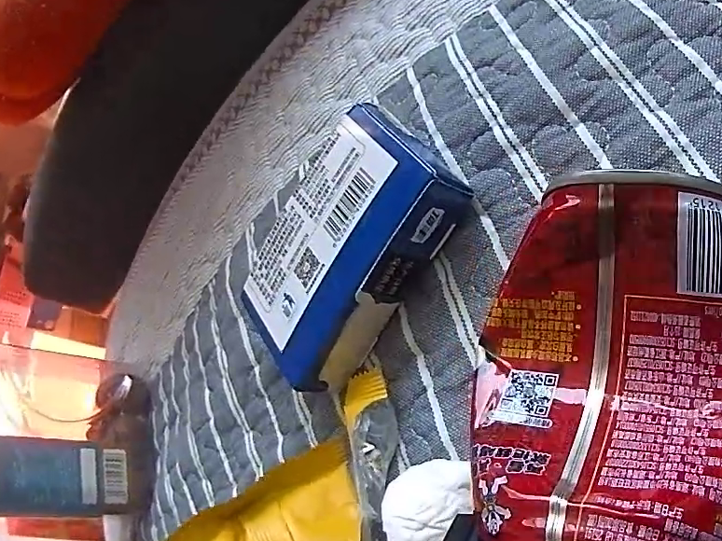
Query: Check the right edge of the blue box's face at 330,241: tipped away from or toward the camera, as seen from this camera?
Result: Toward.
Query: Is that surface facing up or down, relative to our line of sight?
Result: Up.
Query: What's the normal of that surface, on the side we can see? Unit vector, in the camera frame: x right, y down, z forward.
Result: (-0.70, -0.17, -0.70)
